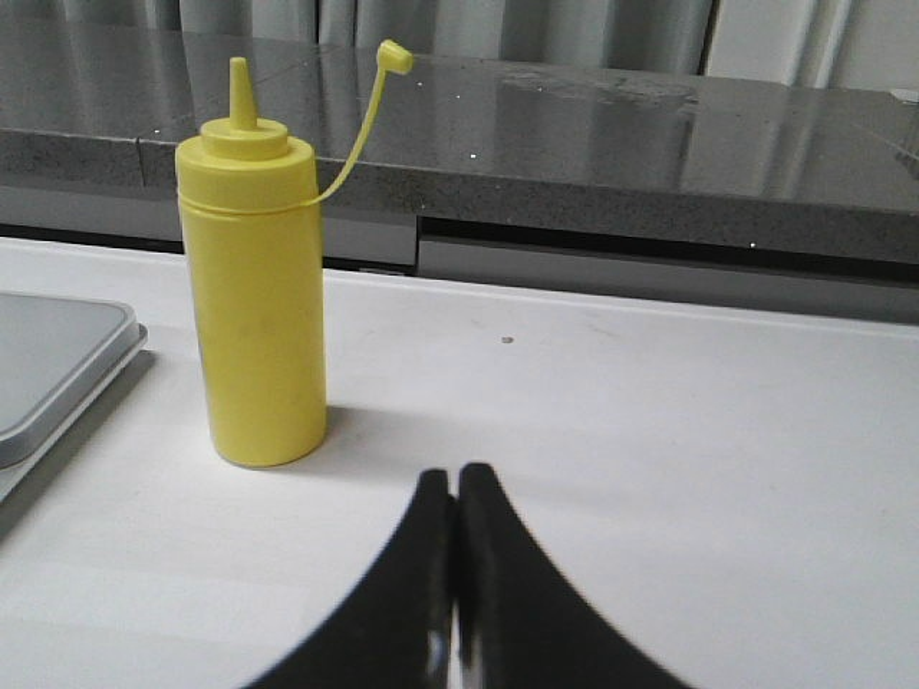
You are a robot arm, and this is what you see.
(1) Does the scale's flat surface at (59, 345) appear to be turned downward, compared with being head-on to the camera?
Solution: no
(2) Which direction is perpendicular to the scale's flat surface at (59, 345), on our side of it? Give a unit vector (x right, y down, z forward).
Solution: [0.07, -0.86, -0.50]
